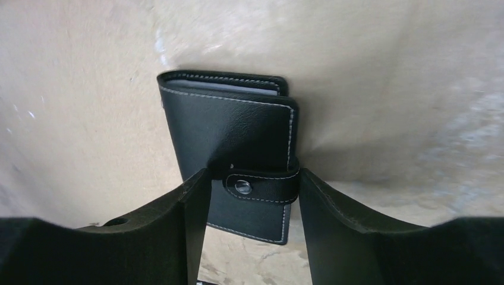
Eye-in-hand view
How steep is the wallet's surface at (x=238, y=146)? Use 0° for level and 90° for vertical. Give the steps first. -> Normal (right, down, forward): [-0.33, 0.49, -0.81]
Up: [-0.40, 0.52, -0.76]
Result: 5 degrees
